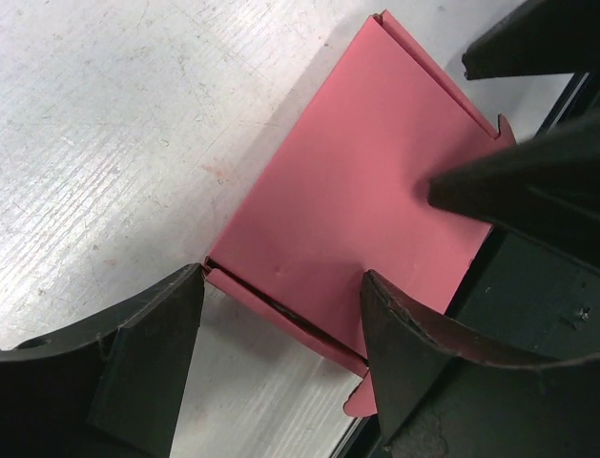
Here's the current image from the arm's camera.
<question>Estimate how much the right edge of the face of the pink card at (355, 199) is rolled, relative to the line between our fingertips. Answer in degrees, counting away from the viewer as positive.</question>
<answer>16</answer>
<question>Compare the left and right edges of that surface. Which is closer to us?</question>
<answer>the left edge</answer>
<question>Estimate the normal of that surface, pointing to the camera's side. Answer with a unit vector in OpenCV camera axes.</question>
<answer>(0.28, 0.00, -0.96)</answer>
